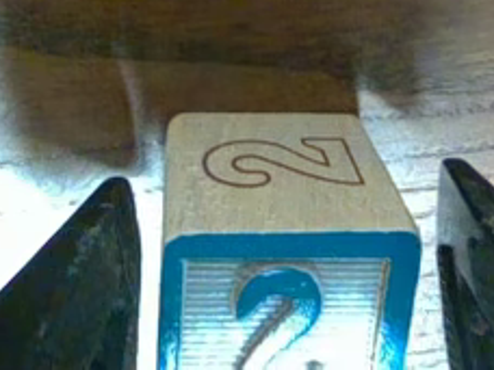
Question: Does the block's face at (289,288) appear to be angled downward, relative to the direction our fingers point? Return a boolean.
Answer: False

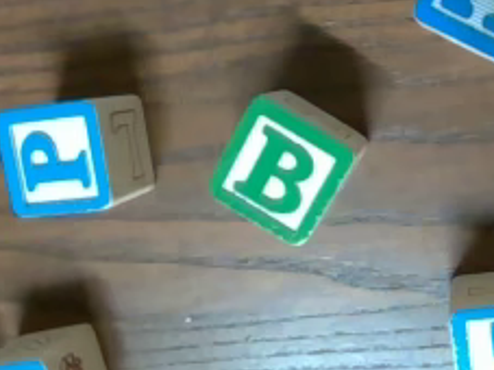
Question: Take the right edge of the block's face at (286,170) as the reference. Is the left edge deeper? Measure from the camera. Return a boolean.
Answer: True

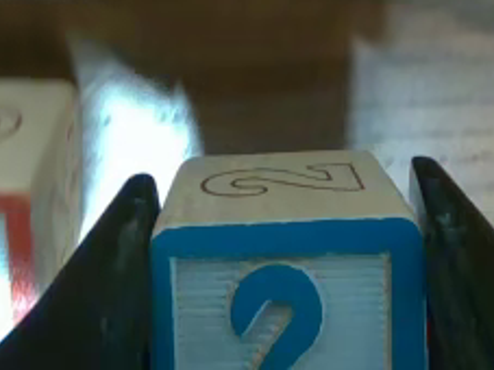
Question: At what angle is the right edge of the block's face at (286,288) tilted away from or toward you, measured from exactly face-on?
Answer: Away by 3 degrees

